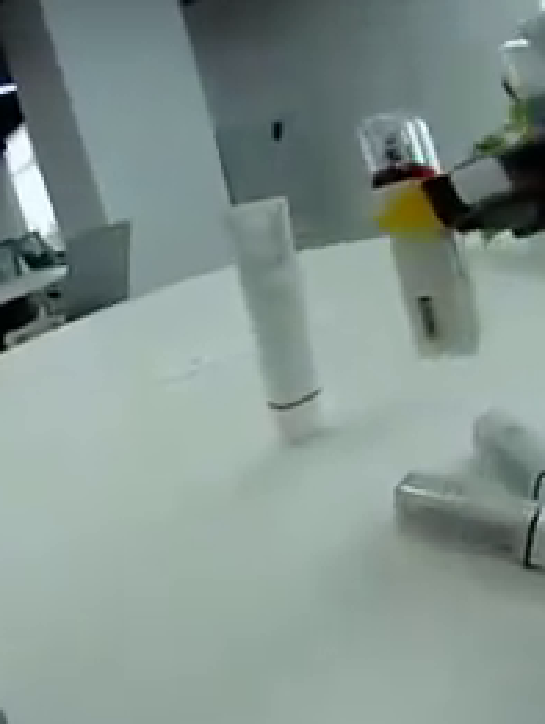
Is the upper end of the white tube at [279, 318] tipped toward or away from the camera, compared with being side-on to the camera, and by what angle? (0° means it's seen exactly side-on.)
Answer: 13° toward
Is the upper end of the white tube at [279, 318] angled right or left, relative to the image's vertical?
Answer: left
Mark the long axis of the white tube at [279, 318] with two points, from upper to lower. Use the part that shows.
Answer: [256, 201] and [298, 438]
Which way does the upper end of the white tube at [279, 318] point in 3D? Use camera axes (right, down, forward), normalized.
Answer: [-0.15, -0.95, -0.29]
